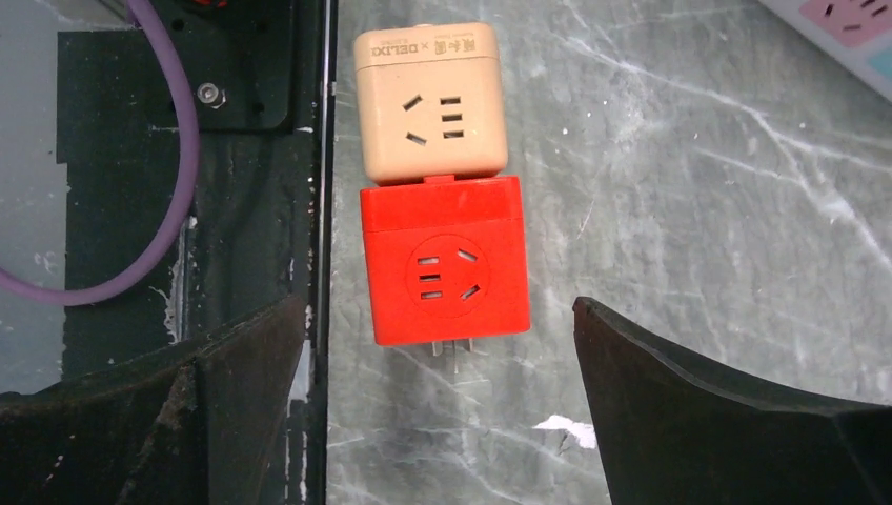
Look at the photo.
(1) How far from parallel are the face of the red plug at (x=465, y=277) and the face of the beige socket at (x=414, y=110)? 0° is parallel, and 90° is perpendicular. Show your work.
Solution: Normal (right, down, forward): x=0.02, y=0.09, z=-1.00
Other normal: x=0.01, y=0.04, z=-1.00
Result: 3 degrees
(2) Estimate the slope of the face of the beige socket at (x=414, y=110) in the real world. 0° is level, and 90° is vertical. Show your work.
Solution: Normal (right, down, forward): x=0.01, y=0.04, z=-1.00
Up: x=0.02, y=-0.03, z=-1.00
Result: 4 degrees
